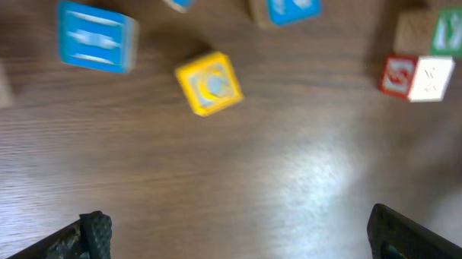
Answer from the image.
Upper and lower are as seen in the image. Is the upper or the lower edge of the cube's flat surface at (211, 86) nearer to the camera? The upper edge
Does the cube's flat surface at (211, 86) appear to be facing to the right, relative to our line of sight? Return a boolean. True
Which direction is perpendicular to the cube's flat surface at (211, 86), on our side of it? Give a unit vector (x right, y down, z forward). [0.21, 0.33, -0.92]
